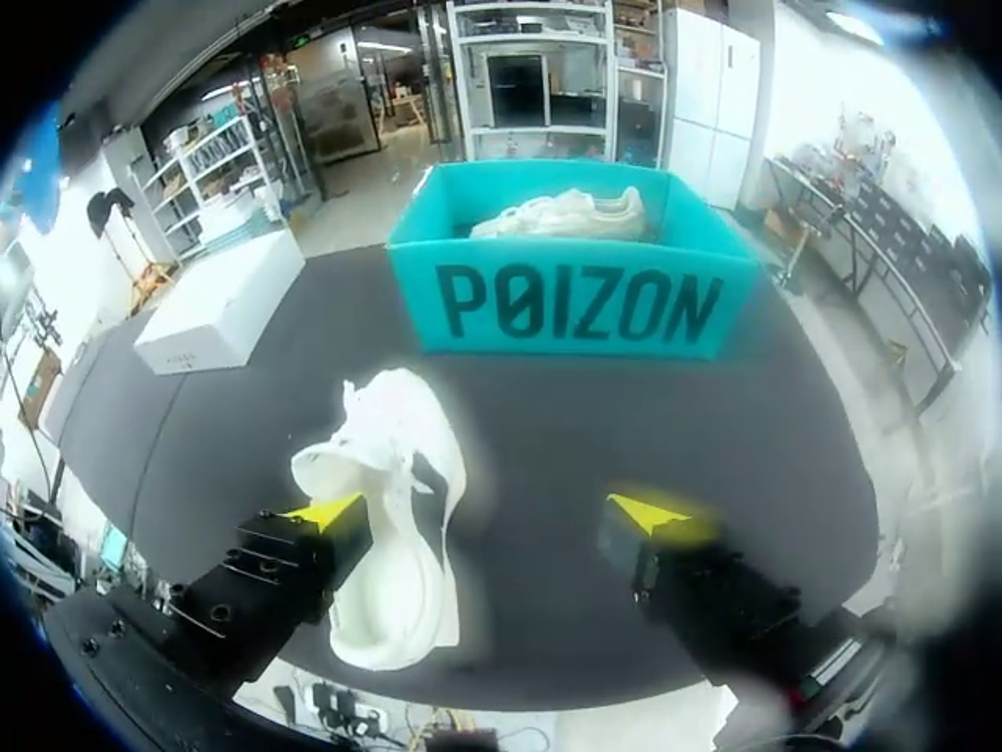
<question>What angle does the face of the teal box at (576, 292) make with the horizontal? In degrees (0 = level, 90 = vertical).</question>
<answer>89°</answer>
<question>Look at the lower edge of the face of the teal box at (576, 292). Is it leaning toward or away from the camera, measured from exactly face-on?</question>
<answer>Away</answer>
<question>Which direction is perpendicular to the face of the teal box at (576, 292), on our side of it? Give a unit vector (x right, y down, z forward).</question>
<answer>x=-0.07, y=0.79, z=-0.61</answer>
